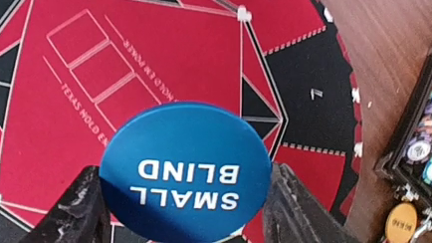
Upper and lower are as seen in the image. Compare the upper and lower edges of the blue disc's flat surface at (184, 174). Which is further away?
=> the lower edge
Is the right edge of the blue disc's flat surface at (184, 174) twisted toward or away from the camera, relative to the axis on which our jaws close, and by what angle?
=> 2 deg away from the camera
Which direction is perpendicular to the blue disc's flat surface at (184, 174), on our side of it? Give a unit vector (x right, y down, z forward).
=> (0.13, 0.36, -0.92)
